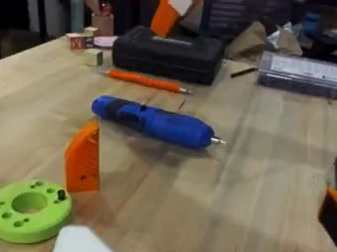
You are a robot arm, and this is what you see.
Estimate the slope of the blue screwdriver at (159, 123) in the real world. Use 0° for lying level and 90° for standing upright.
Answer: 2°
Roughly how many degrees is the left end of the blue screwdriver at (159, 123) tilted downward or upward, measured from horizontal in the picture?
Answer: 16° upward
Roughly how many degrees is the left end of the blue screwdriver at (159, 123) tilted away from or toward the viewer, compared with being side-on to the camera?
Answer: 25° away from the viewer
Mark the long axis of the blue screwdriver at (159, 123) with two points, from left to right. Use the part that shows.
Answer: (92, 103) and (225, 142)
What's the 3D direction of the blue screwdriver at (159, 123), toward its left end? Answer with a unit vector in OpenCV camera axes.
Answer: [-0.89, -0.26, 0.38]
